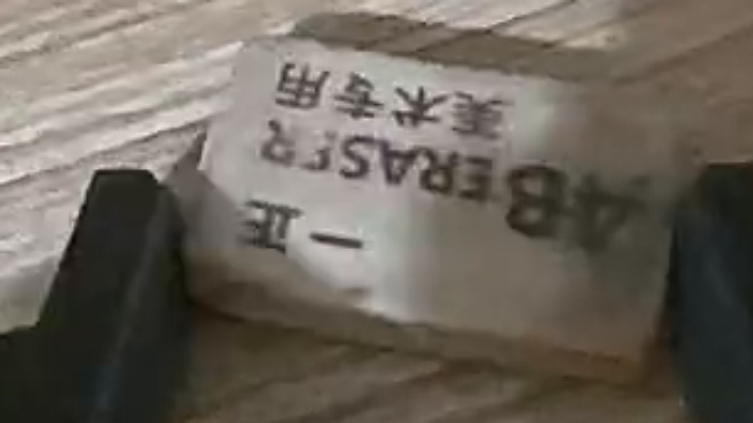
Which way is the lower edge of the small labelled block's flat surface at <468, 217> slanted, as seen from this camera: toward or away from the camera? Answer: toward the camera
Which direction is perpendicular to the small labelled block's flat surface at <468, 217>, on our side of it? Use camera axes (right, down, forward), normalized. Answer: x=-0.02, y=-0.36, z=-0.93
